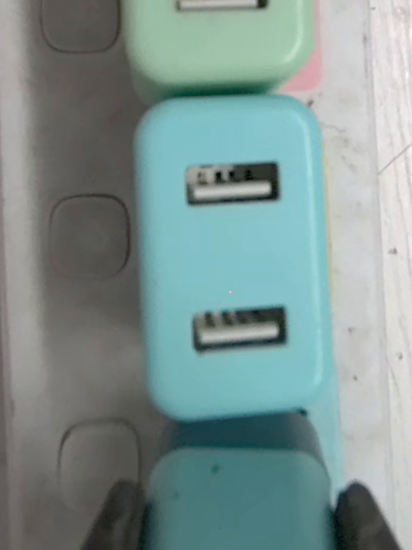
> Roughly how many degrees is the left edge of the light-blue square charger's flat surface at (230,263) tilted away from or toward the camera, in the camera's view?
6 degrees toward the camera.
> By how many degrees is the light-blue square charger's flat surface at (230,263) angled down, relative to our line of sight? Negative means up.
8
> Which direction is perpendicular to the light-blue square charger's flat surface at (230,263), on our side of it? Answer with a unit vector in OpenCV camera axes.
[0.06, 0.15, -0.99]
